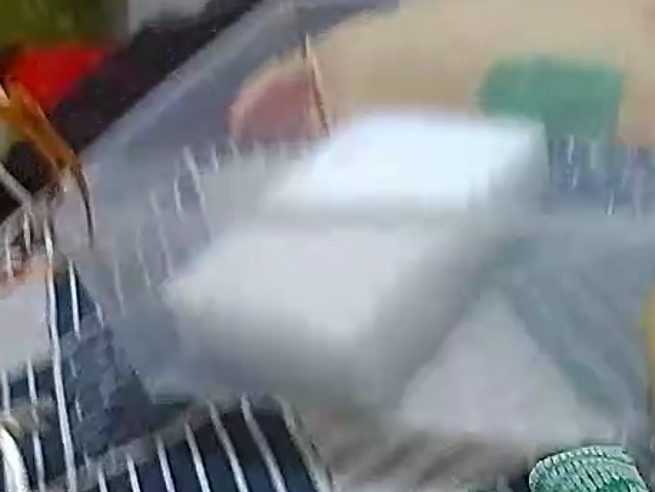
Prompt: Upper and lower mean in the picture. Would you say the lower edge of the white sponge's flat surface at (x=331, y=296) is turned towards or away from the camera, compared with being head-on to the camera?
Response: Away

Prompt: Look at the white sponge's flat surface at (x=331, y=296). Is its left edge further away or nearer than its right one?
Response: Further away

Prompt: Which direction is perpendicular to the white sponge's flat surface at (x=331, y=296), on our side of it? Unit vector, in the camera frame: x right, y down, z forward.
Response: [-0.41, 0.64, -0.65]

